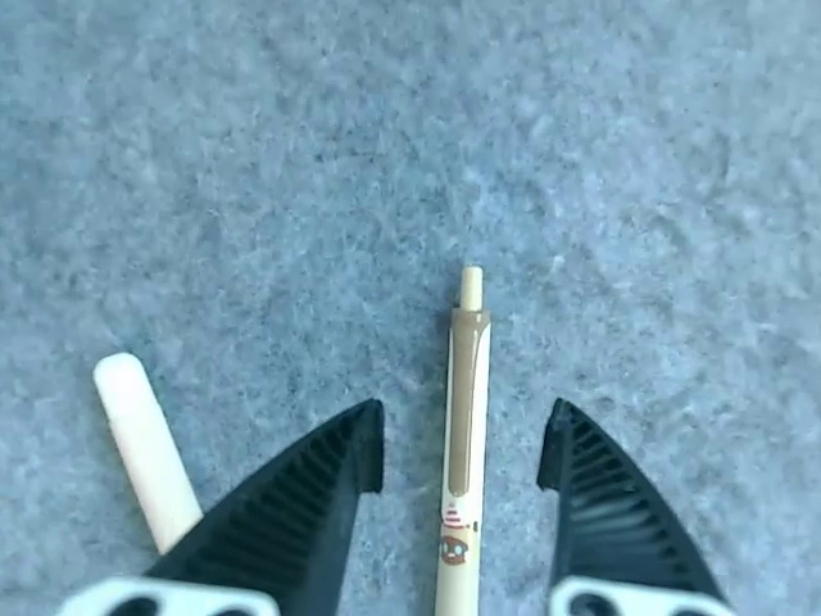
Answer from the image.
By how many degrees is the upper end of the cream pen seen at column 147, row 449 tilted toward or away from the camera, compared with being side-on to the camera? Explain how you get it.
Ends: upper column 113, row 355; lower column 182, row 544
Axis, lower to upper (right, down, forward): x=-0.37, y=-0.93, z=0.06
Result: 0°
